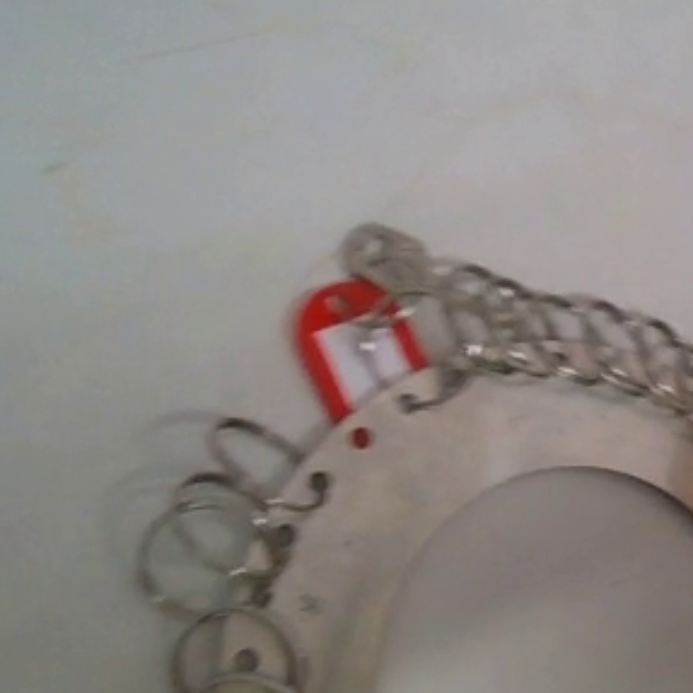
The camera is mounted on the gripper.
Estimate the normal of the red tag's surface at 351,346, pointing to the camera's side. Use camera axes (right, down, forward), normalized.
x=0.20, y=-0.24, z=-0.95

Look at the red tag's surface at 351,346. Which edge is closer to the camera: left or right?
Left

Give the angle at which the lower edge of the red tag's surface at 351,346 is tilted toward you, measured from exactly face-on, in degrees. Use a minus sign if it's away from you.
14

